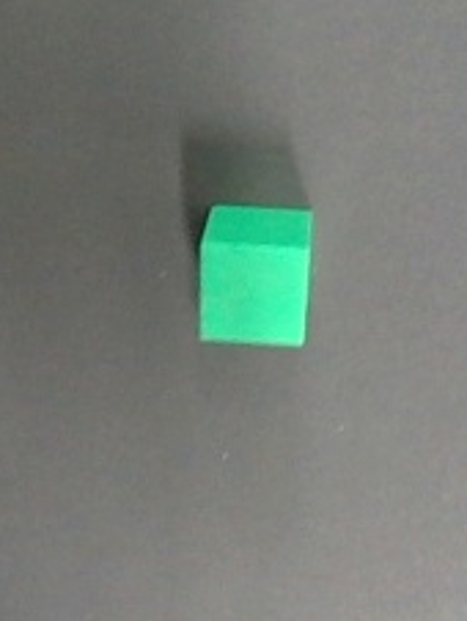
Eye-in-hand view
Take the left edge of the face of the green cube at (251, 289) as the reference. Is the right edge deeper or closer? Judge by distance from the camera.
Closer.

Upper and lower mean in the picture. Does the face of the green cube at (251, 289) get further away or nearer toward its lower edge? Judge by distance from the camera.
Further away.

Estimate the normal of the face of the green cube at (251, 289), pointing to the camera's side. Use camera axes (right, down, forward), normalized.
[-0.16, 0.40, -0.90]

